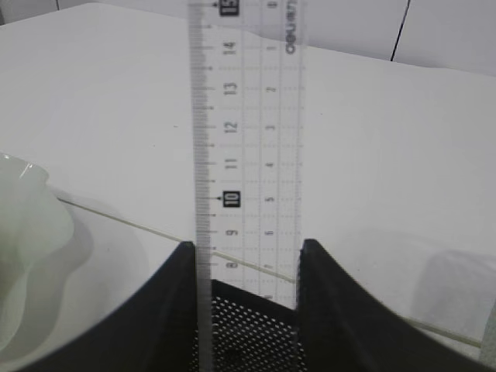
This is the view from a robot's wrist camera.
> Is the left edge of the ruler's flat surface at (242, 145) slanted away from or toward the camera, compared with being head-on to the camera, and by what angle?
away by 1 deg
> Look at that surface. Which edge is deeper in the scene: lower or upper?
lower
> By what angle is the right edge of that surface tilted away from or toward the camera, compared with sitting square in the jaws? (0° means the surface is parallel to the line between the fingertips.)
toward by 2 deg
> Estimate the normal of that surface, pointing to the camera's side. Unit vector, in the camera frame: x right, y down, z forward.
(-0.01, 0.27, -0.96)
